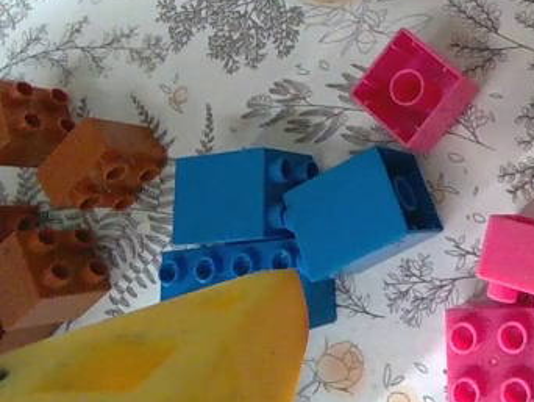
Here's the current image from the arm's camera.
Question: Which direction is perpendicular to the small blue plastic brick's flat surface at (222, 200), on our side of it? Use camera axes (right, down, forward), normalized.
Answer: [-0.58, -0.06, -0.81]

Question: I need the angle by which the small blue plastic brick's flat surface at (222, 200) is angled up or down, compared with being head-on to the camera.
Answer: 5° up

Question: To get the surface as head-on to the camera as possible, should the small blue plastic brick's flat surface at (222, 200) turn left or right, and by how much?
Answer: turn it 39° right

